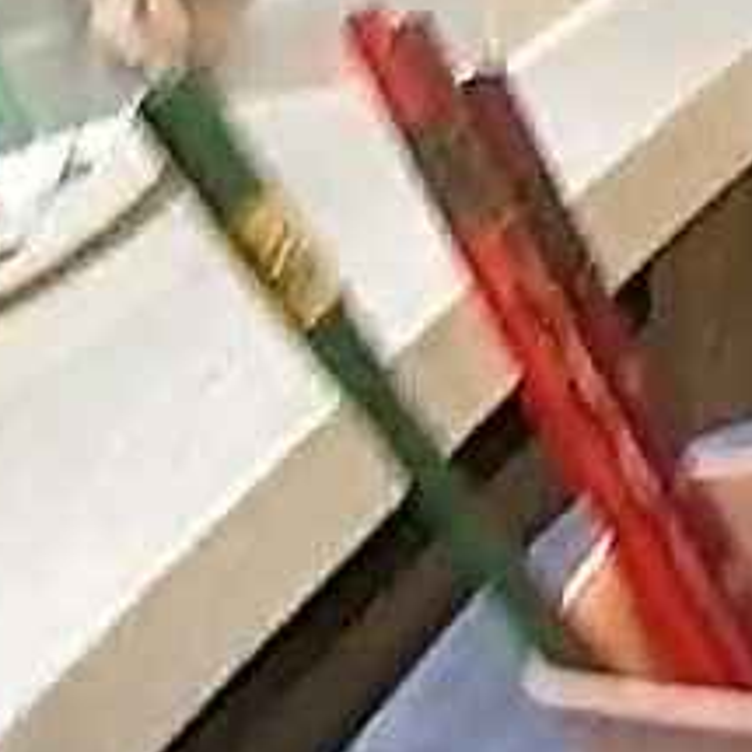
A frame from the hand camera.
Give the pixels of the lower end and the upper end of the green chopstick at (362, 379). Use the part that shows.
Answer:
(575, 674) and (162, 78)
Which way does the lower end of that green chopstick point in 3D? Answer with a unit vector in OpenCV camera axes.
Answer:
[0.55, 0.77, 0.30]
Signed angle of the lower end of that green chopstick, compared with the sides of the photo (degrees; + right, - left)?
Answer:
35
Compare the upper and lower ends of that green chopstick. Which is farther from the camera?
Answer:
The lower end
